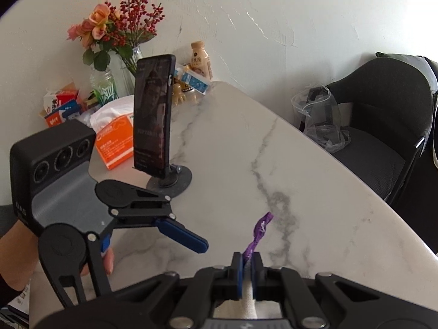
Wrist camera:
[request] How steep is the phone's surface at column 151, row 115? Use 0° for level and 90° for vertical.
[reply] 66 deg.
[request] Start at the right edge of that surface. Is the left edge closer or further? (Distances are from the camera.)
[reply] Further.
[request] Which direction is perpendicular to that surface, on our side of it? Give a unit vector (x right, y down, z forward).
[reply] [-0.57, 0.23, -0.79]
